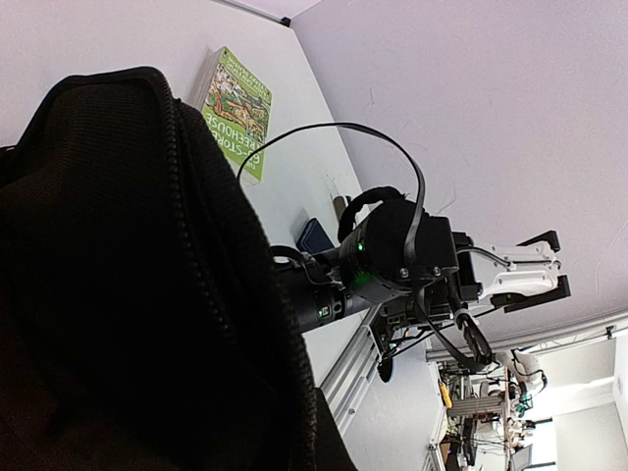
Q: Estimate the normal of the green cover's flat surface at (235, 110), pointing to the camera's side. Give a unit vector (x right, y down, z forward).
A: [0.84, -0.23, -0.49]
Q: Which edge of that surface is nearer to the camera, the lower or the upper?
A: Lower.
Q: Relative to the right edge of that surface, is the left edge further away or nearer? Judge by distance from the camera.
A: Nearer.
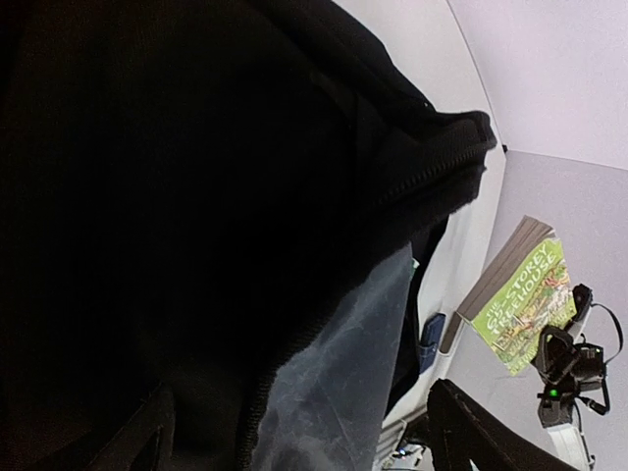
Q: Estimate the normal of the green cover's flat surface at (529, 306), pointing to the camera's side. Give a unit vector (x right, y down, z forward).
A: [0.23, 0.41, -0.89]
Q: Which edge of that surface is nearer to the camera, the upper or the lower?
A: Upper.
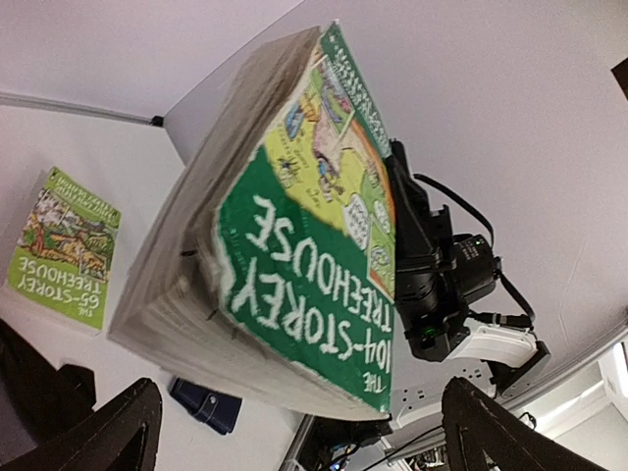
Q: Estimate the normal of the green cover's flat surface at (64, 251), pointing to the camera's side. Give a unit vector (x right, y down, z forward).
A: [0.83, -0.49, -0.26]
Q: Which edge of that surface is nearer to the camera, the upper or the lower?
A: Lower.
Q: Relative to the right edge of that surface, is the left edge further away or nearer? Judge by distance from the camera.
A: Nearer.
